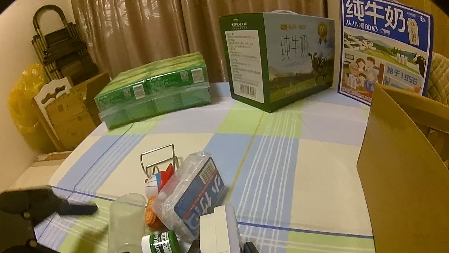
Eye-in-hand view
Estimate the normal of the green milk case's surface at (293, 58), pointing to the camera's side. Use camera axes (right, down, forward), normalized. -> x=0.60, y=0.31, z=-0.74
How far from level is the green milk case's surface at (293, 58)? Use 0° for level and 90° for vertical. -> 89°
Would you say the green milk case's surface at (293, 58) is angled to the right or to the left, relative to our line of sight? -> right
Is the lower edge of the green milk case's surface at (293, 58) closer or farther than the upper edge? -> farther
